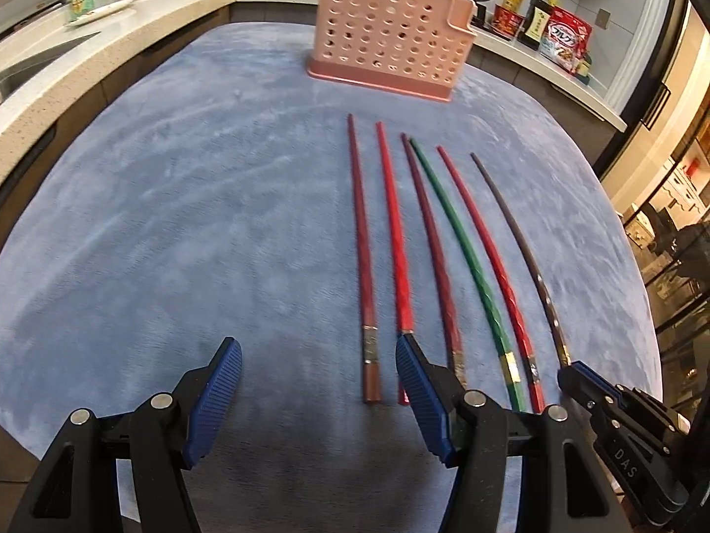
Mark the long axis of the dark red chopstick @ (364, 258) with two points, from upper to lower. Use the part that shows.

(349, 114) and (371, 403)

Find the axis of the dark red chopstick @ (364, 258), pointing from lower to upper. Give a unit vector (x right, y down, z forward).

[-0.05, -0.86, 0.51]

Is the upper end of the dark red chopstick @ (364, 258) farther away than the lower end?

Yes

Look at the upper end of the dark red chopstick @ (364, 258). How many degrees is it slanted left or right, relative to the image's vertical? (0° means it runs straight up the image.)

4° left

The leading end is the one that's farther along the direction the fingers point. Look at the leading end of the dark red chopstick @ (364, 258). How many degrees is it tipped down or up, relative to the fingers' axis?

43° up

